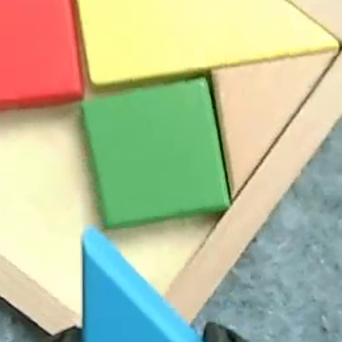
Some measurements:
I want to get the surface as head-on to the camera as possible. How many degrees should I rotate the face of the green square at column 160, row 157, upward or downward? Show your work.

Normal (right, down, forward): (0.01, -0.08, -1.00)
Result: turn it 6 degrees down

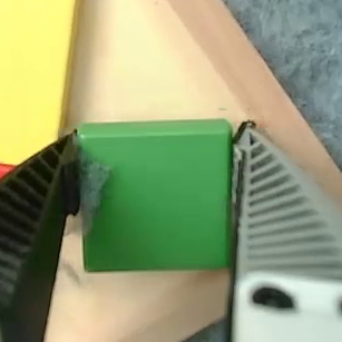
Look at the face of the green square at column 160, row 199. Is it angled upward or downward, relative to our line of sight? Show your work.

Normal (right, down, forward): (0.03, 0.42, -0.91)
Result: down

